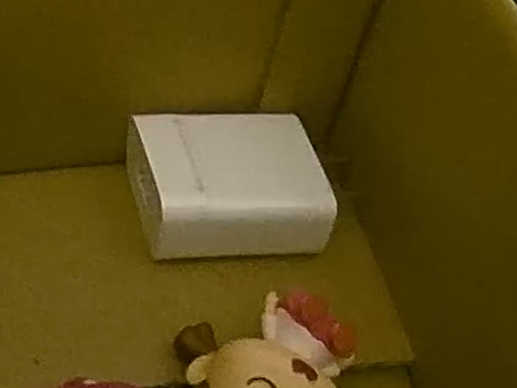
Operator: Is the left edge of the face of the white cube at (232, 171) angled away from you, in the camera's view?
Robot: no
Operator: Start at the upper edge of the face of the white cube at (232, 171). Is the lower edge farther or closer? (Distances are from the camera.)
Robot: closer
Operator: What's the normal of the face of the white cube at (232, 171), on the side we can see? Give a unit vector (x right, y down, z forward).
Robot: x=0.29, y=-0.61, z=-0.74
